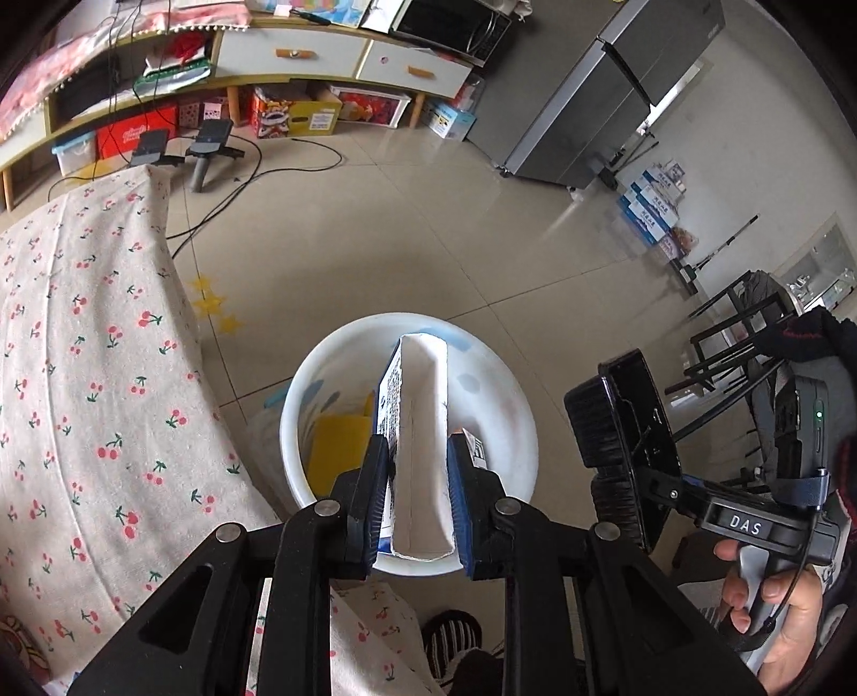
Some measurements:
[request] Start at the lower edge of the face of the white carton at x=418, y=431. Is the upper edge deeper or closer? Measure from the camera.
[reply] Deeper.
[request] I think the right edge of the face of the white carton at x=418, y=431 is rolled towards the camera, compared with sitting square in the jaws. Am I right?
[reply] Nope.
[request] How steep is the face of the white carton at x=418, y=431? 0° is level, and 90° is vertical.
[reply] 14 deg.
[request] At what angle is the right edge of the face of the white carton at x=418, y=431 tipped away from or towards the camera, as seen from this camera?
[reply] 11 deg away.
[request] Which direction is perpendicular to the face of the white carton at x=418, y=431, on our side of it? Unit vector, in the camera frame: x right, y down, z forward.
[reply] x=0.20, y=-0.57, z=-0.80
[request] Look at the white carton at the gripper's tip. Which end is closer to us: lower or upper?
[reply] Lower.
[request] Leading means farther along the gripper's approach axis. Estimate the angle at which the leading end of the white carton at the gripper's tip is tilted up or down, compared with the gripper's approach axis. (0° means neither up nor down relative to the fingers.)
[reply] 41 deg up.
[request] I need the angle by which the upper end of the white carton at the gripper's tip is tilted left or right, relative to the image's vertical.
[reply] 1 deg left.
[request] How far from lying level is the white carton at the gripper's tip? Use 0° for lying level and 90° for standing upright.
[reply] 4 deg.
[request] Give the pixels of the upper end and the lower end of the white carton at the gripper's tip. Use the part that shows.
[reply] x=417, y=333 and x=419, y=560
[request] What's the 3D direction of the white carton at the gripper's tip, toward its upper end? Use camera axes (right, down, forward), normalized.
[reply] x=-0.03, y=-0.81, z=0.58
